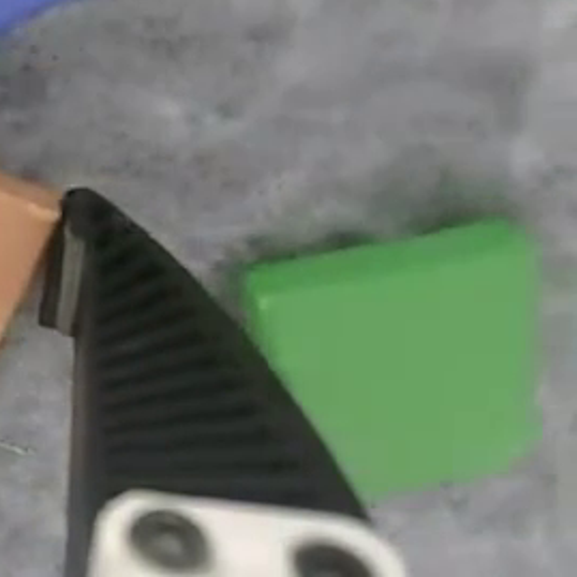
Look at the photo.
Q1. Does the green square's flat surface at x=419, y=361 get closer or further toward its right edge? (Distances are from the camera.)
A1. further

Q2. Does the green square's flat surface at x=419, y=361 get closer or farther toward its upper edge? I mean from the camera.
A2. closer

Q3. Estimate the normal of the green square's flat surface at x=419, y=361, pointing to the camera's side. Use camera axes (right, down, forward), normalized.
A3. x=0.44, y=0.55, z=-0.71

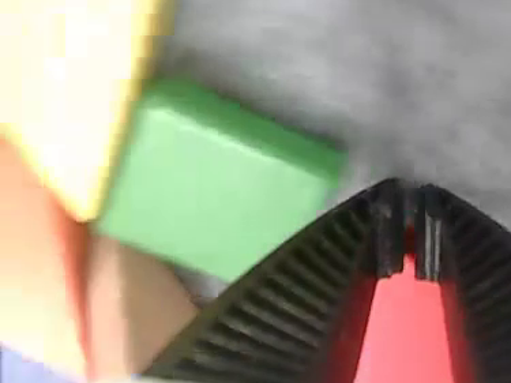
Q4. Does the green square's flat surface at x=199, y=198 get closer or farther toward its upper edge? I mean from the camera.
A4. closer

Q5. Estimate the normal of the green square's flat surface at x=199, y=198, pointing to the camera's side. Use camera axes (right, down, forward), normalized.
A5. x=-0.26, y=0.62, z=-0.74

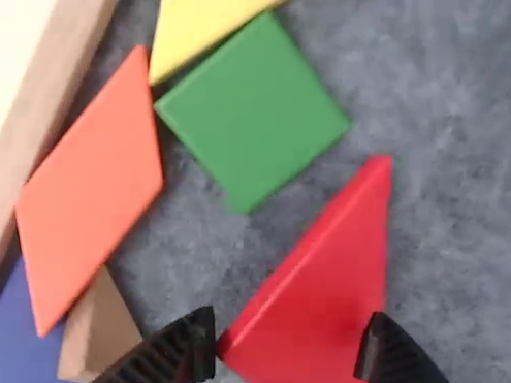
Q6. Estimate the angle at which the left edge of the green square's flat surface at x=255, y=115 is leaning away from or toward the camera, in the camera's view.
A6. toward by 7 deg

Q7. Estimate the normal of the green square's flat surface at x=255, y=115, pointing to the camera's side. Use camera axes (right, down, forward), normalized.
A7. x=0.12, y=0.12, z=-0.99

